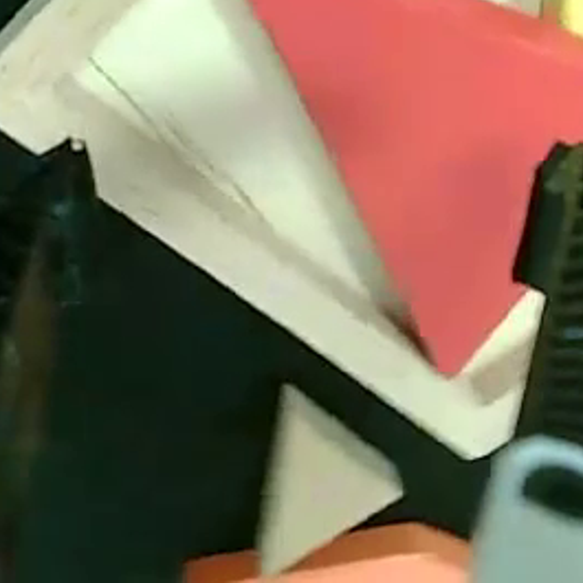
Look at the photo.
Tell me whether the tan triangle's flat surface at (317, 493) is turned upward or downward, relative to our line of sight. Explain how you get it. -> Normal (right, down, forward): (0.26, 0.56, -0.79)
Result: down
